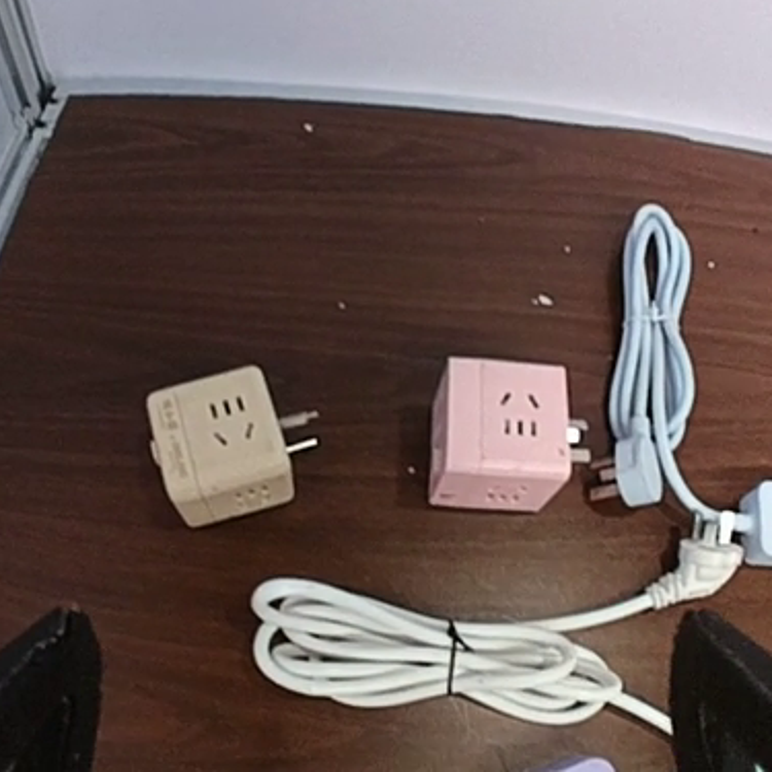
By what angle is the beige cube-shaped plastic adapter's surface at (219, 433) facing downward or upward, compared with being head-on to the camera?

up by 23°

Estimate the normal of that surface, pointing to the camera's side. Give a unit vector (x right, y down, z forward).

x=0.10, y=-0.44, z=-0.89

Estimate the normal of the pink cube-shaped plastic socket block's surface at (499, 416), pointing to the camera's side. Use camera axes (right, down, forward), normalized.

x=0.07, y=-0.44, z=-0.89

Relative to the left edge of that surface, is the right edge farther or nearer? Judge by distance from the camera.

farther

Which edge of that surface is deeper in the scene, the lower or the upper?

upper

